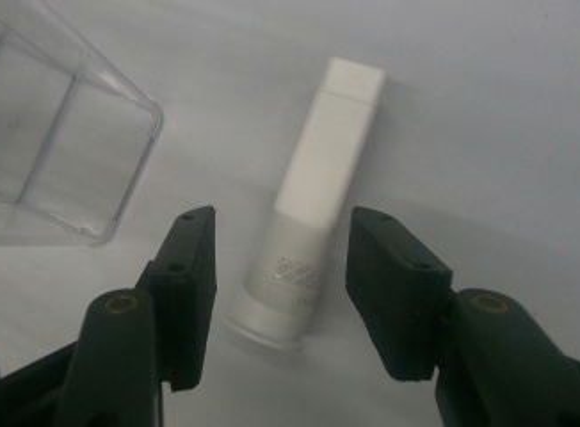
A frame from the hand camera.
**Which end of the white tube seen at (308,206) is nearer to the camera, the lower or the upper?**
The lower end.

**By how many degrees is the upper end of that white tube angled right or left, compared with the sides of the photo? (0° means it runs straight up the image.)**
19 degrees right.

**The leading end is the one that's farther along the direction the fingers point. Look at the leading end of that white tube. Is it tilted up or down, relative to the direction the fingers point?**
Up.

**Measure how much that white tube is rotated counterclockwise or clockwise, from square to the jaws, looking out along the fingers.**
20 degrees clockwise.

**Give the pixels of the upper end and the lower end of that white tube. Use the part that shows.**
(357,63) and (262,342)

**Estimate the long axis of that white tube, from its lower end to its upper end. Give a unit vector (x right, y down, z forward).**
(0.32, -0.94, 0.09)

